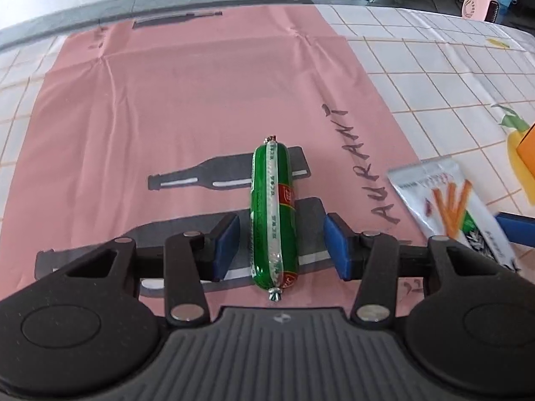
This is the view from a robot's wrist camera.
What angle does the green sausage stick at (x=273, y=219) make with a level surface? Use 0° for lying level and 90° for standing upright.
1°
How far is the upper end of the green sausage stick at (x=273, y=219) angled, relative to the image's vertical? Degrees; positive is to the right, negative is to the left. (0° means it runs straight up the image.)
-2
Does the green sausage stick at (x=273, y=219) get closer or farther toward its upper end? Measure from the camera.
farther
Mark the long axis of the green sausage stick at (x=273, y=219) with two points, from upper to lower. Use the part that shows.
(x=270, y=136) and (x=276, y=301)
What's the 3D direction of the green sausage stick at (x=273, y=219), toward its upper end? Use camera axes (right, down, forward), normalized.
x=-0.02, y=-0.88, z=0.48
